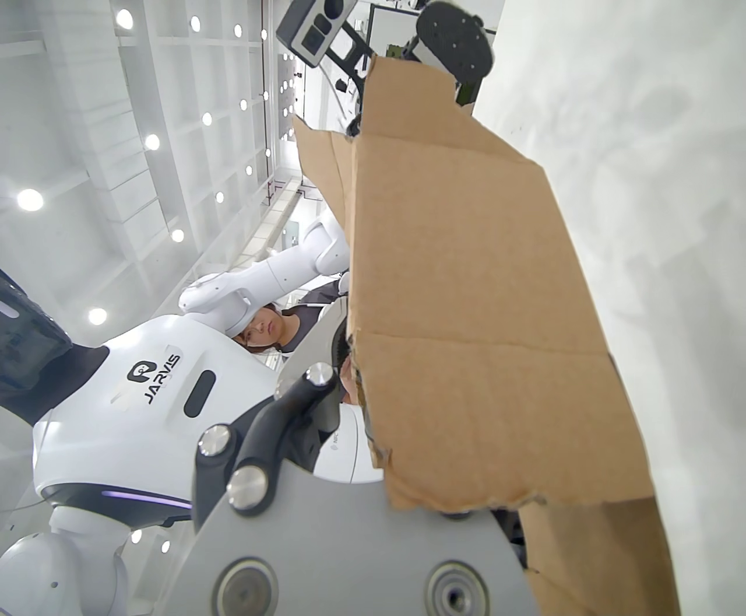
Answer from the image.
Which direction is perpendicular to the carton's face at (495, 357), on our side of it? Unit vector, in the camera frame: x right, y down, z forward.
x=0.12, y=-0.42, z=-0.90
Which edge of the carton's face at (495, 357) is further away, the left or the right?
Right
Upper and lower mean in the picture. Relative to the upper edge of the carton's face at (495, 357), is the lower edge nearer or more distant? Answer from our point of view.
Nearer
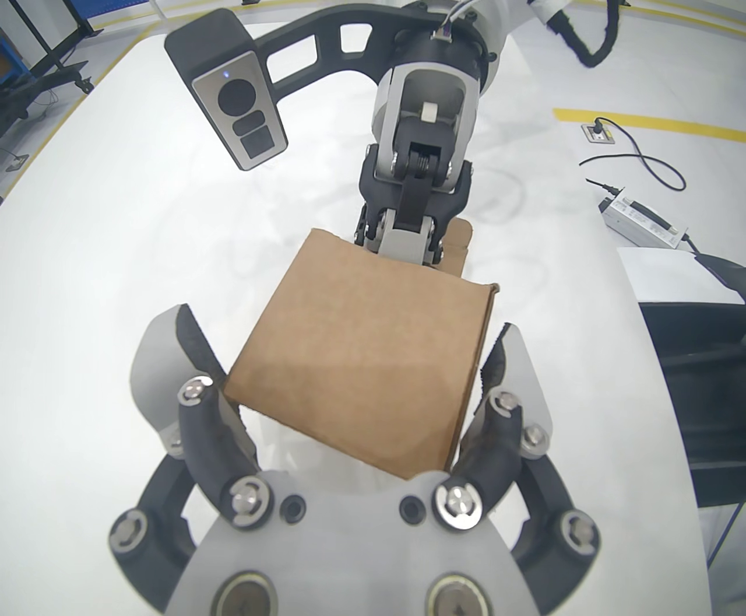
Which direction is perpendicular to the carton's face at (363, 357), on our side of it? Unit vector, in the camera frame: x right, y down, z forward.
x=0.03, y=-0.48, z=-0.88
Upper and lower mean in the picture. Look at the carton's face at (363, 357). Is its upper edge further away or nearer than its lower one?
Further away
